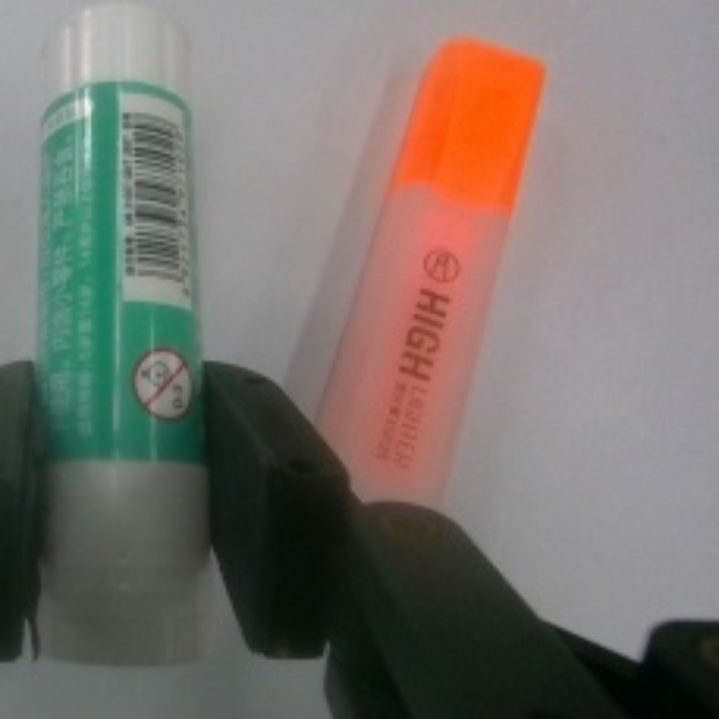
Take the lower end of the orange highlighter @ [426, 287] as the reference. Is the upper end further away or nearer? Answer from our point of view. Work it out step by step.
Ends: upper [492, 42]; lower [369, 501]
Axis, lower to upper (right, down, forward): (0.23, -0.89, 0.39)
Result: further away
